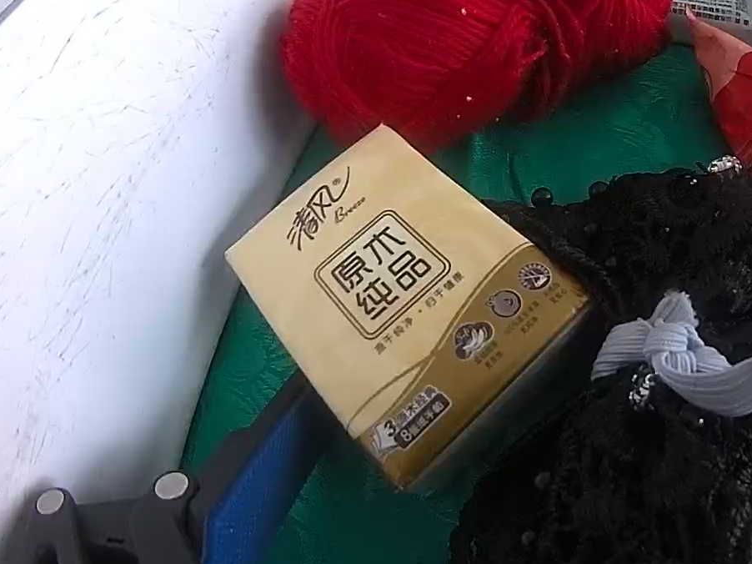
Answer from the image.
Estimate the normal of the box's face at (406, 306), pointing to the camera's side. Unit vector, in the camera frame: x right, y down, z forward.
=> (-0.31, -0.40, -0.86)
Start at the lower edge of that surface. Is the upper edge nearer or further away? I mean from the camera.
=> Further away.
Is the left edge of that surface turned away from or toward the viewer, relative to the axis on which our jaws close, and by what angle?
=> Away by 1°.
